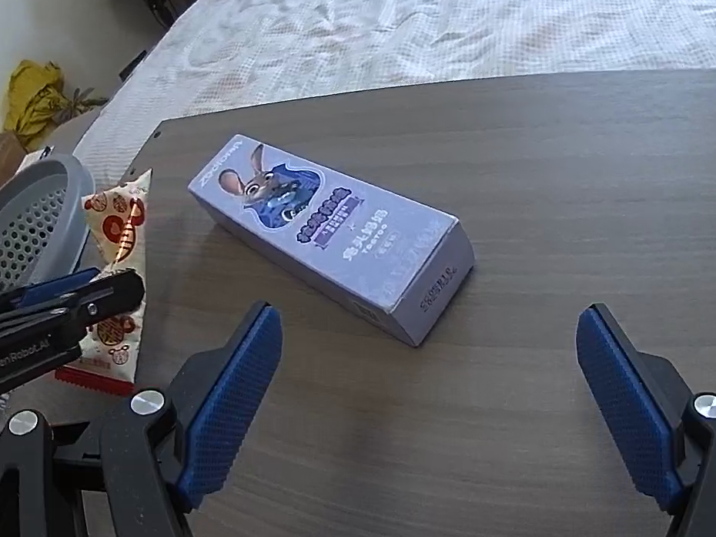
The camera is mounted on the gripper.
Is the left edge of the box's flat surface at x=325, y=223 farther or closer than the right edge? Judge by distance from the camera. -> Farther
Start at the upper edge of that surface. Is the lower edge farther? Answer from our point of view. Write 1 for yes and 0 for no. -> 0
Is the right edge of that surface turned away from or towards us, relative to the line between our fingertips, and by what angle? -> Towards by 16 degrees
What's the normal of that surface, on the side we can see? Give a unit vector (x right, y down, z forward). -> [-0.39, -0.51, -0.77]
